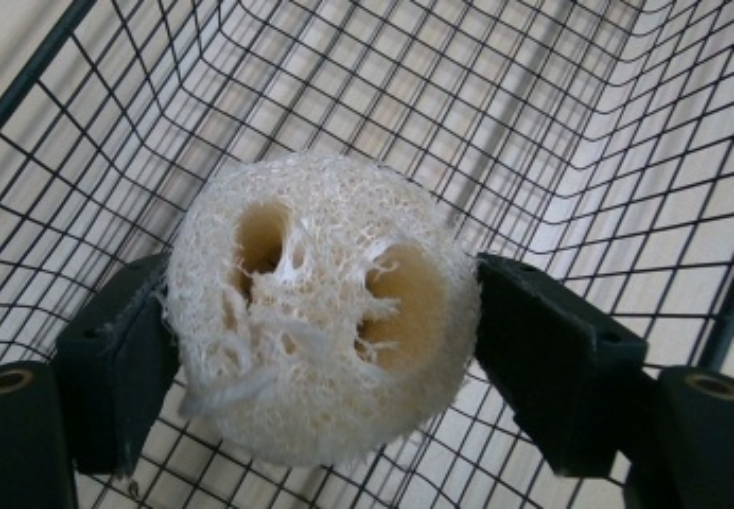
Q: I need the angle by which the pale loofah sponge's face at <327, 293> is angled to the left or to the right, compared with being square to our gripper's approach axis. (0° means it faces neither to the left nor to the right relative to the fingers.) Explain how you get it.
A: Normal (right, down, forward): [0.34, -0.23, -0.91]
Fingers: [-0.17, -0.30, 0.94]
Result: right by 12 degrees
